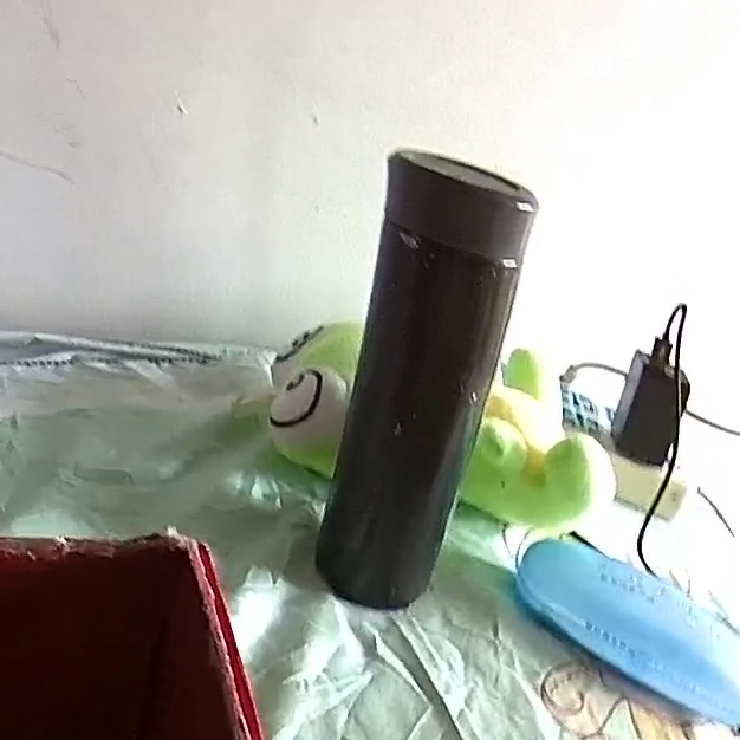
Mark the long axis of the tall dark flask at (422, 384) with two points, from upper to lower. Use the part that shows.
(458, 161) and (367, 607)

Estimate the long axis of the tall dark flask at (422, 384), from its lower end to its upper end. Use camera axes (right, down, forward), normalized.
(0.19, -0.90, -0.39)

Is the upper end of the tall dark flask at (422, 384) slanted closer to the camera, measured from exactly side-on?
yes

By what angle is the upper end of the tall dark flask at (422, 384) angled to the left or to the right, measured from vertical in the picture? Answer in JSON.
{"direction": "right", "degrees": 11}

